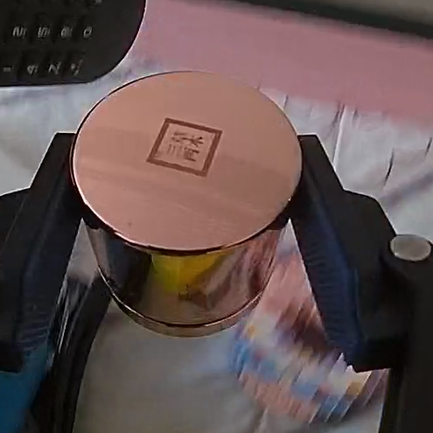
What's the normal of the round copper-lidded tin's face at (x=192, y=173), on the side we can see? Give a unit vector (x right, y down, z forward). [0.01, -0.44, -0.90]
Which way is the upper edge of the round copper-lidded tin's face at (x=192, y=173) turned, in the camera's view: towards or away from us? Away
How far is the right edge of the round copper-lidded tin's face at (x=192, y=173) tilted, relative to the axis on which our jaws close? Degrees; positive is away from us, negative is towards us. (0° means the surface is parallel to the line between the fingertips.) -3
